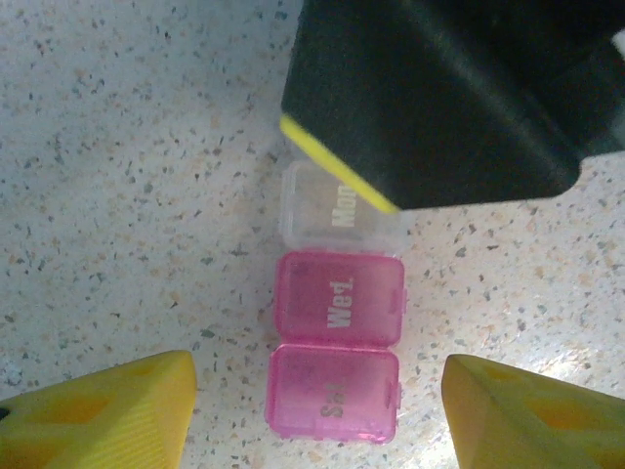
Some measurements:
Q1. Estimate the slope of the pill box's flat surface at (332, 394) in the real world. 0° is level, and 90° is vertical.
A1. 1 degree

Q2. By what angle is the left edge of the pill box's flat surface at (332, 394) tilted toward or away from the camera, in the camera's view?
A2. toward by 4 degrees

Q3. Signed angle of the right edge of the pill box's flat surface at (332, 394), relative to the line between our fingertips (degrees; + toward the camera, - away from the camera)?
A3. -2

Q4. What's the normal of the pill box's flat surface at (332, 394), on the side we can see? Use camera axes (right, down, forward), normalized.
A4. x=0.02, y=-0.08, z=-1.00

